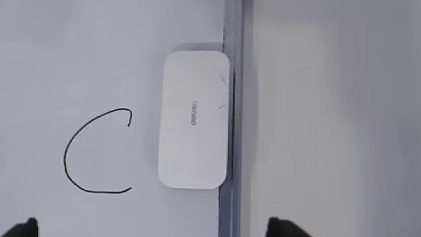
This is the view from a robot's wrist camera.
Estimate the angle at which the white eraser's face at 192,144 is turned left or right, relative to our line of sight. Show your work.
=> Normal (right, down, forward): (-0.03, -0.22, -0.97)
Result: Left by 4°.
